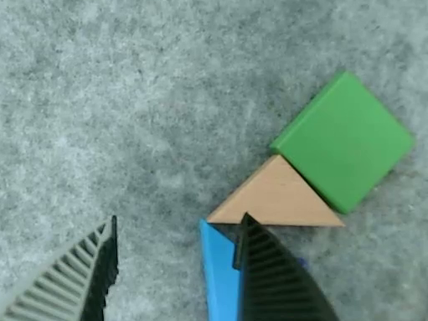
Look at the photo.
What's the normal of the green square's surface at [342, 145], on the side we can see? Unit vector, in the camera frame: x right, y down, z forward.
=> [0.12, 0.06, -0.99]
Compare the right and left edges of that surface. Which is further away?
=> right
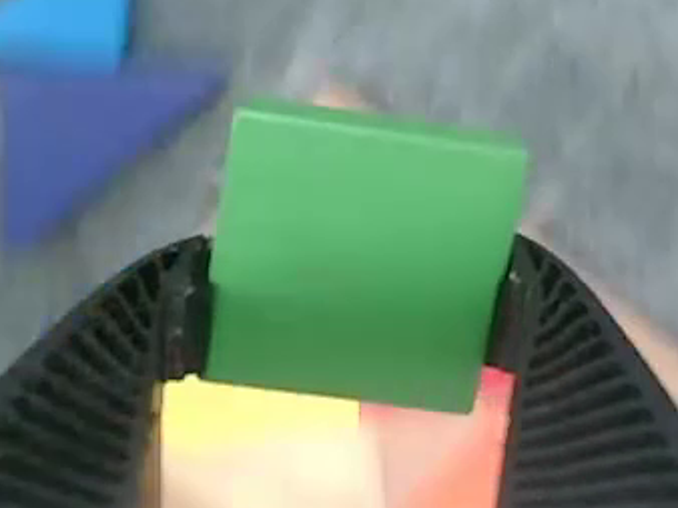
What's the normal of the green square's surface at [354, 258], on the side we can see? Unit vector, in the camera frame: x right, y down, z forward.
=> [0.02, 0.35, -0.94]
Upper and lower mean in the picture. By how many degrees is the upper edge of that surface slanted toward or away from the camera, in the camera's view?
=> 20° toward
